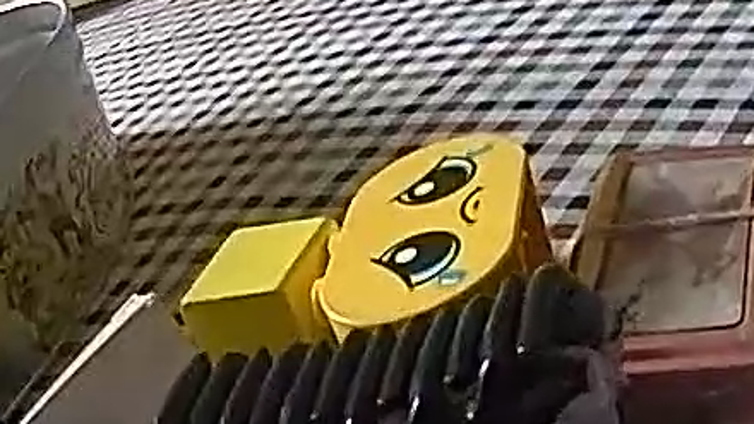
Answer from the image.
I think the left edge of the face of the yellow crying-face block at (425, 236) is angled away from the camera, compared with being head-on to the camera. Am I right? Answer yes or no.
Yes.
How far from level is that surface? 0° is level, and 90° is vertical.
0°.
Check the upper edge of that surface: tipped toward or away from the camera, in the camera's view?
Away from the camera.
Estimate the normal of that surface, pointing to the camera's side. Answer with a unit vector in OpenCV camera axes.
(-0.35, -0.83, -0.44)
